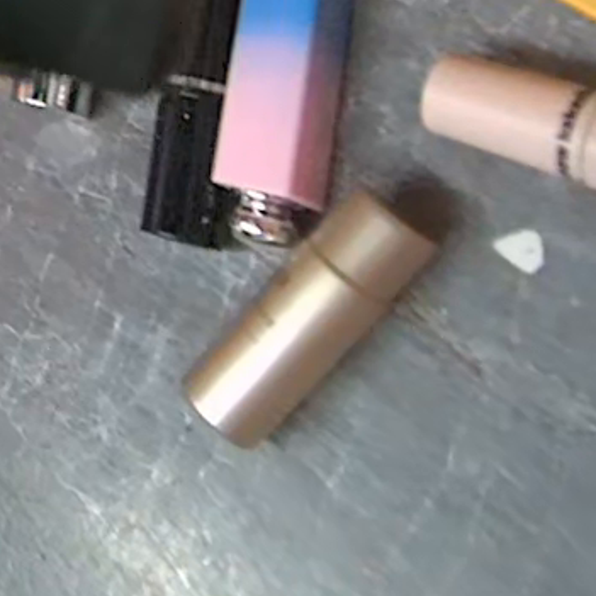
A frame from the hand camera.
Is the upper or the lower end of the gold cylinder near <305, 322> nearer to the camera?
upper
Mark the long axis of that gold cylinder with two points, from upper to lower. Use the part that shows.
<400, 214> and <212, 428>
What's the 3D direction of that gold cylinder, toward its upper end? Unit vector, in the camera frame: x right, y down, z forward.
[0.64, -0.74, -0.18]
